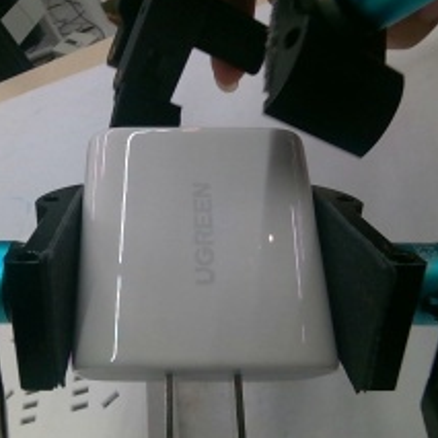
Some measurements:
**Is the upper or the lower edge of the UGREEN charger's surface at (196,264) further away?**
The upper edge.

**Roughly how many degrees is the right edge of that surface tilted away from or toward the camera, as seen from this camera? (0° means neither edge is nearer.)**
2° away from the camera.

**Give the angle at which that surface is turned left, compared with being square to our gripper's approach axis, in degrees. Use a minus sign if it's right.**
4

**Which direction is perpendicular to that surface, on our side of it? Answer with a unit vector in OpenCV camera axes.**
x=0.08, y=-0.40, z=-0.91

